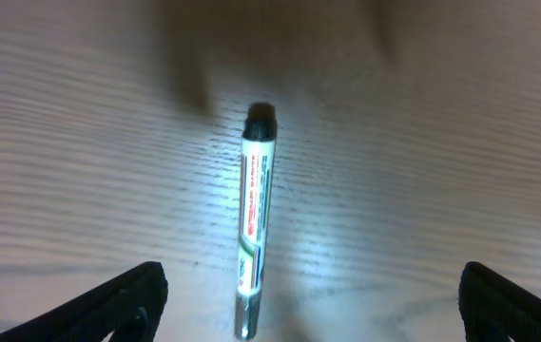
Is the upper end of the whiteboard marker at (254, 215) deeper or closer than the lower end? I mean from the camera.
Closer
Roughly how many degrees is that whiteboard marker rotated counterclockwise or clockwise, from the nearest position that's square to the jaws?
7° CW
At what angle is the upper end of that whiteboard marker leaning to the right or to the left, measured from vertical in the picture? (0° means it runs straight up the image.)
4° right
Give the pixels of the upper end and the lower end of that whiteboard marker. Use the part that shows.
(262, 103) and (244, 339)
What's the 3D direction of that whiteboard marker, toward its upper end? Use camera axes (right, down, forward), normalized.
[0.09, -0.92, -0.39]
